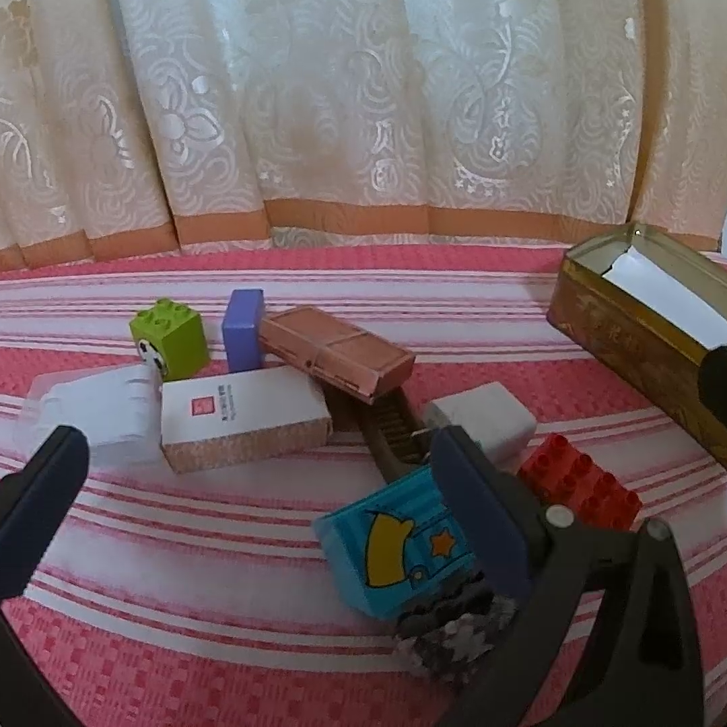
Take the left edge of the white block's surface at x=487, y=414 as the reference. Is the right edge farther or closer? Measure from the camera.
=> farther
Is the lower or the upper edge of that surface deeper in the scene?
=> upper
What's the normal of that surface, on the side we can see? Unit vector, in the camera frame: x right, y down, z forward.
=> [0.20, -0.78, -0.60]
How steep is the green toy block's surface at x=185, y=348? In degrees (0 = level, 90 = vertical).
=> 89°
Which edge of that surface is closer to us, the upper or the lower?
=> upper
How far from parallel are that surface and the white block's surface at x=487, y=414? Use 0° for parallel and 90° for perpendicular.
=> 83°
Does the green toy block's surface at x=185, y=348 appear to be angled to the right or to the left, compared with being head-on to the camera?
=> right
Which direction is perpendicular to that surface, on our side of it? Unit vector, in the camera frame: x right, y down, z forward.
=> [0.86, 0.35, -0.38]
